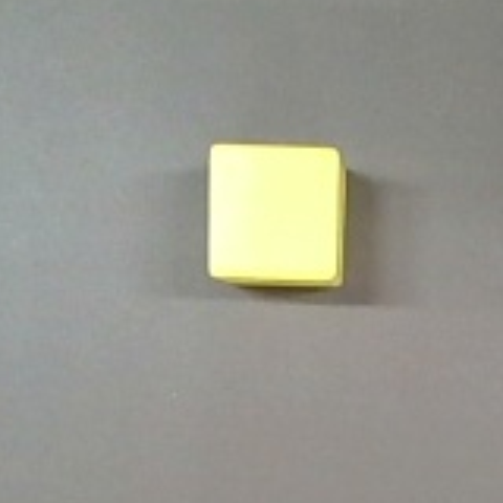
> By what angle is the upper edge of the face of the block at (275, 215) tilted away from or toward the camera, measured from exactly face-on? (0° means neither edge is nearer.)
away from the camera by 6°
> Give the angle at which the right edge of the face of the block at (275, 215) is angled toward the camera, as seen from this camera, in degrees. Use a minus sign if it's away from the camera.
5
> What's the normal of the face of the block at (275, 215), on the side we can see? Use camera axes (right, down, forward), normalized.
[-0.11, -0.08, -0.99]
